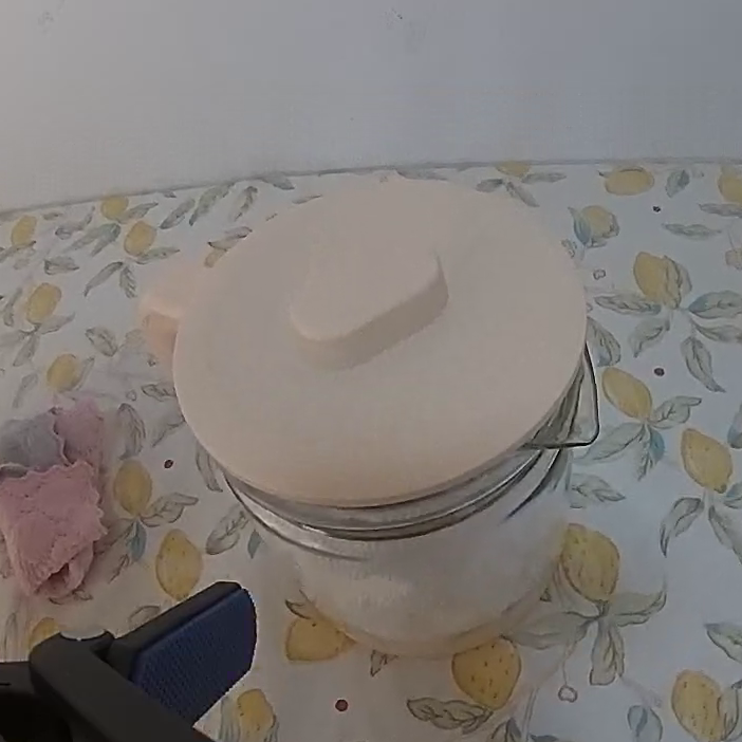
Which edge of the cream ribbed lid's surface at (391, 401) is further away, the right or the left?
left
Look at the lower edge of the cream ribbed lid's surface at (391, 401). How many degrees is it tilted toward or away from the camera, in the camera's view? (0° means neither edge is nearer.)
35° toward
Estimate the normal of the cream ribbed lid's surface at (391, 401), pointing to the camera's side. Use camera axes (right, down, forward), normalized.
x=-0.17, y=-0.60, z=-0.79
